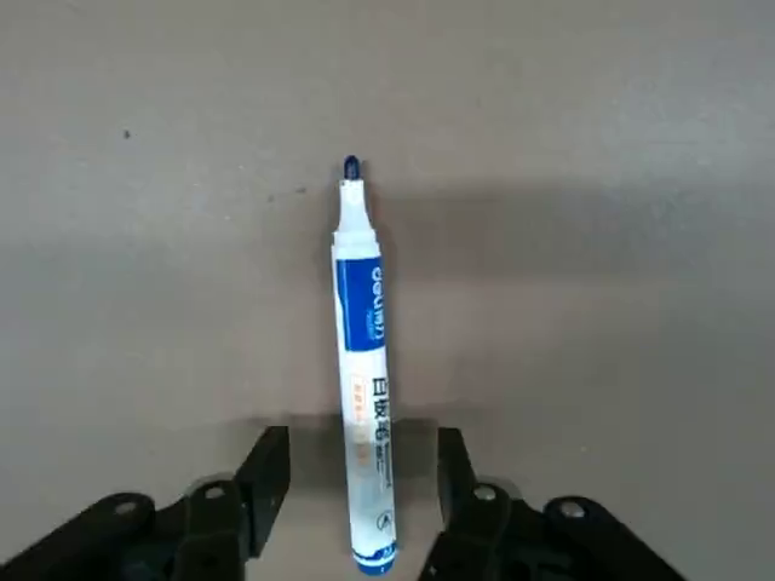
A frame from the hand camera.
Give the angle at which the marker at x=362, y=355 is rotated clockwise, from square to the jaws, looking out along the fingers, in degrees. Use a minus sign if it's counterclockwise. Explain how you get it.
Ends: lower x=375, y=574; upper x=350, y=156
Axis, upper to lower (right, down, forward): (0.05, 0.99, 0.12)
Fingers: (0.02, -0.11, 0.99)
Result: -3
